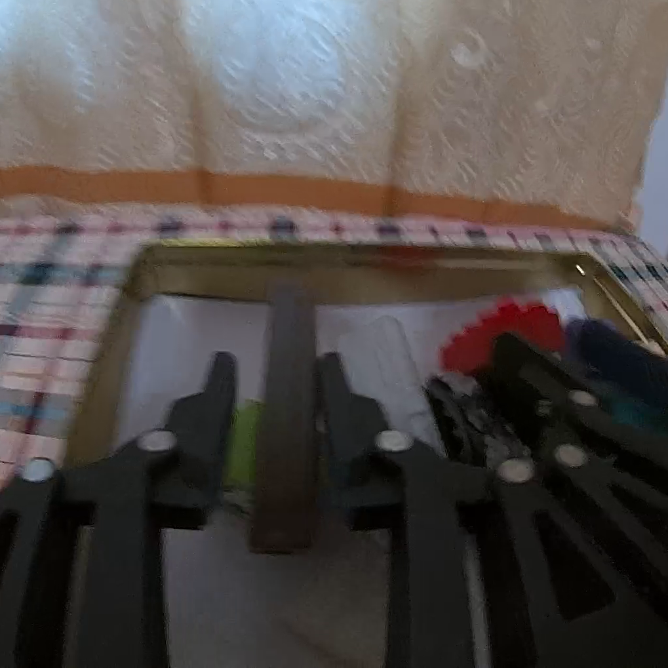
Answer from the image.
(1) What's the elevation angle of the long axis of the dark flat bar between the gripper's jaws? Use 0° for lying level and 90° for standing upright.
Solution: 0°
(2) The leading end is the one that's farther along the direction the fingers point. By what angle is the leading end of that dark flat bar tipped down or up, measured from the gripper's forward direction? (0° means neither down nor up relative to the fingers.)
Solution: 22° up
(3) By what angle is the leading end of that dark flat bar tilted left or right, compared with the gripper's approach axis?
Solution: 3° right
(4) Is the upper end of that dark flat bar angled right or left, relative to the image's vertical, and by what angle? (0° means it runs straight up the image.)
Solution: 2° right
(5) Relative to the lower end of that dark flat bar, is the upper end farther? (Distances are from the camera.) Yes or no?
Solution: yes
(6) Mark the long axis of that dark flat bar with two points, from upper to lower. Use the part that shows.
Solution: column 291, row 284 and column 284, row 554
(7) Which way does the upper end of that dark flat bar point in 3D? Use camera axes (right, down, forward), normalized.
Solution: x=-0.06, y=-0.74, z=0.67
